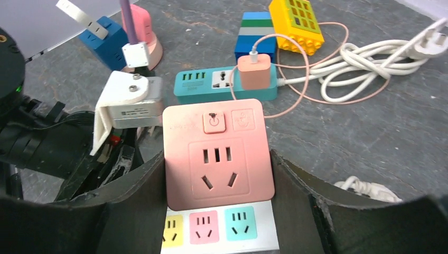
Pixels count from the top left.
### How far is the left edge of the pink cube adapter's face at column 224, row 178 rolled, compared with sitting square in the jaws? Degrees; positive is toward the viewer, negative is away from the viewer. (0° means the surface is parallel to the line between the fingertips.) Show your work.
Normal (right, down, forward): x=0.05, y=-0.16, z=-0.99
Line between the fingertips: x=1.00, y=0.00, z=0.00
Result: 3

